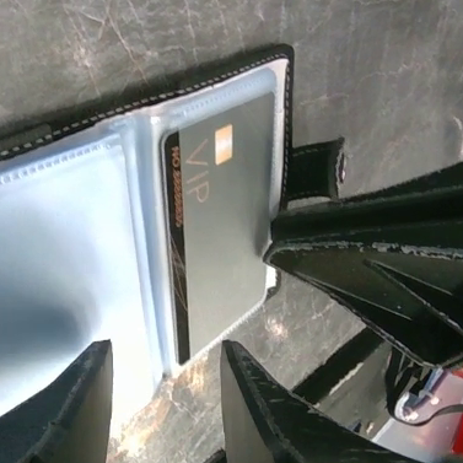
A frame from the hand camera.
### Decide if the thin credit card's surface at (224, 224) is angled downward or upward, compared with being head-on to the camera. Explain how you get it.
Normal (right, down, forward): x=0.77, y=0.30, z=-0.56
Result: down

